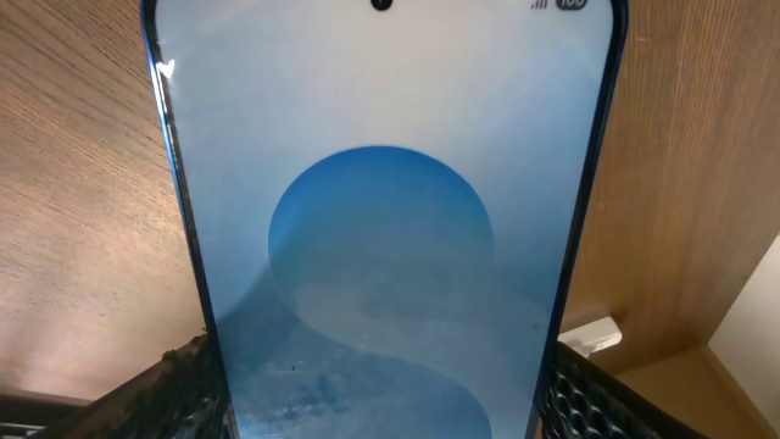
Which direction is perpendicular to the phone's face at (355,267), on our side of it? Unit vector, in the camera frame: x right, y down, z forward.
[0.04, 0.35, -0.94]
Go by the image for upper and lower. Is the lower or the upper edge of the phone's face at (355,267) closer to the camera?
Upper.
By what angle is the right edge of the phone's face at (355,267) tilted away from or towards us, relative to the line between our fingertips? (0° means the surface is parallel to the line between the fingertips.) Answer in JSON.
{"direction": "away", "degrees": 2}
